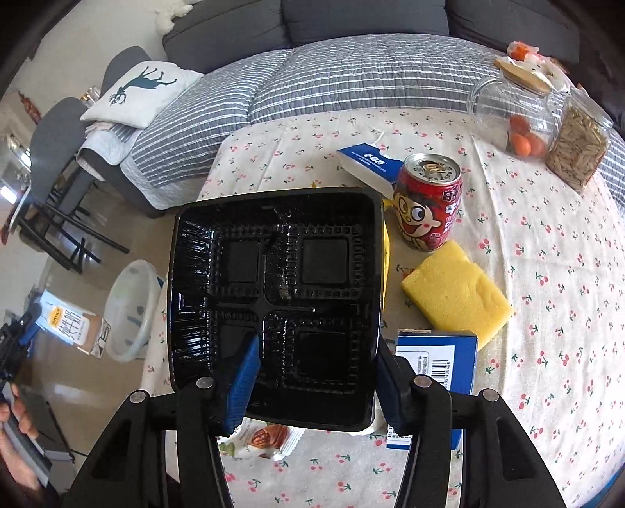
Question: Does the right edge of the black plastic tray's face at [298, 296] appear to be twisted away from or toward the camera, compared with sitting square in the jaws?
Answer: Toward.

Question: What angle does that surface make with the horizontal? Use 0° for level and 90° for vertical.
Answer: 14°.

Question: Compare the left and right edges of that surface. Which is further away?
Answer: Left.

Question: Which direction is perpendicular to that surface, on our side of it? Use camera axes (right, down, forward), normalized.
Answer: (-0.26, -0.24, -0.93)

